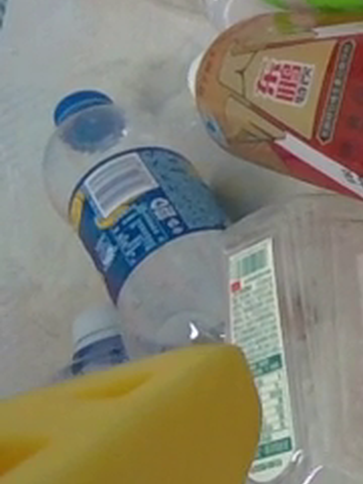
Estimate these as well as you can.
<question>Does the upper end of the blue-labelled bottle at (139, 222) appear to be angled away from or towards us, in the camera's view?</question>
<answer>Away from us</answer>
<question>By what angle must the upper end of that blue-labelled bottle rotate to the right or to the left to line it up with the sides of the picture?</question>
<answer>Turn it to the right by 30 deg</answer>
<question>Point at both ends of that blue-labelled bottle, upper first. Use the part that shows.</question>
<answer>(66, 95) and (210, 344)</answer>
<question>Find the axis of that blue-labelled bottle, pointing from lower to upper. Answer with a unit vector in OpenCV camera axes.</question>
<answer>x=-0.33, y=-0.56, z=0.76</answer>
